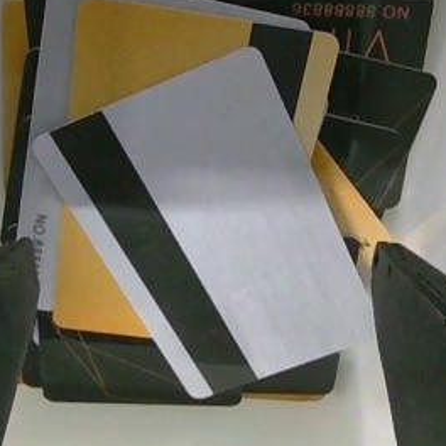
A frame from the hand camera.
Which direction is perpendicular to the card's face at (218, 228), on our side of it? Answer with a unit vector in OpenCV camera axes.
x=0.07, y=0.48, z=-0.87

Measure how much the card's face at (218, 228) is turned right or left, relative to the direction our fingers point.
right by 5 degrees

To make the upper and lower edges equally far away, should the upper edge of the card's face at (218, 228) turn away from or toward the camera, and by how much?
turn it away from the camera by 29 degrees

